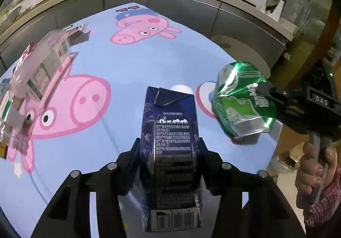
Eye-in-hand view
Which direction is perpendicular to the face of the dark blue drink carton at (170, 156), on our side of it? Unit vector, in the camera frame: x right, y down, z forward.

x=0.08, y=-0.46, z=-0.89

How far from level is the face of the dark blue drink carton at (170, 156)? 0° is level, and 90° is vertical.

6 degrees.

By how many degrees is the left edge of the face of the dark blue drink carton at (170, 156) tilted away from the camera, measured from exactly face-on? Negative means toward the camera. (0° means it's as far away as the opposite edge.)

-5

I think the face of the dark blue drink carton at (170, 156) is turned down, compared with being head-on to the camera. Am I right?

No.

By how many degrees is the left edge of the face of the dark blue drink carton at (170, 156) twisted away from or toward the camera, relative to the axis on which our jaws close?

3 degrees toward.

